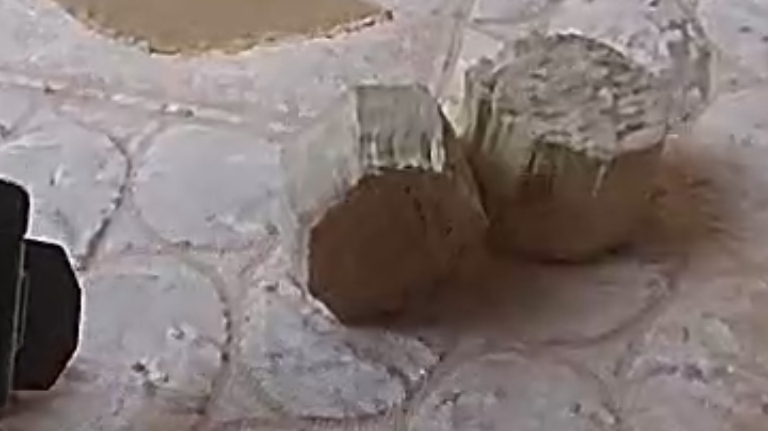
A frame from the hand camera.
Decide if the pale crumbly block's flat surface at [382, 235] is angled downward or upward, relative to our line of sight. Down.
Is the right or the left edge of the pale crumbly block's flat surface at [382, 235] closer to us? Left.
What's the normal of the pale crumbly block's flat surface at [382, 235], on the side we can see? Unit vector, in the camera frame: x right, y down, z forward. (0.27, 0.55, -0.79)
